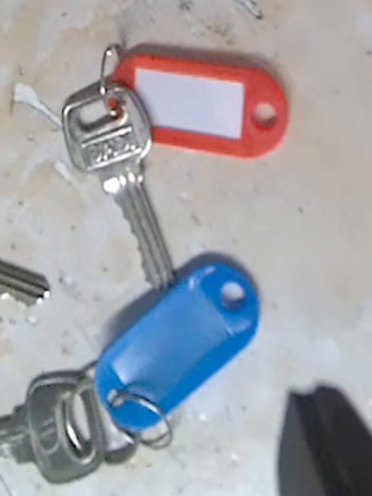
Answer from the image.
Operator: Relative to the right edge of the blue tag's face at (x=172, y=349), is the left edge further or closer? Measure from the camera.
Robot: further
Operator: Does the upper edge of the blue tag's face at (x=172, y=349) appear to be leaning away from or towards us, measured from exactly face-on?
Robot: towards
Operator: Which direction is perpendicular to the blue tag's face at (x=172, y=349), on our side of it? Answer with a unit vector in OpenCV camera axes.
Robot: x=-0.13, y=0.21, z=-0.97
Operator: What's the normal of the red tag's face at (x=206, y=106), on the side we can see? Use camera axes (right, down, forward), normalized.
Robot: x=-0.16, y=0.26, z=-0.95
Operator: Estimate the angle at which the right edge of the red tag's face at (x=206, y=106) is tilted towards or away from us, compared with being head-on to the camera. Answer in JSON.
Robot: {"direction": "towards", "degrees": 8}
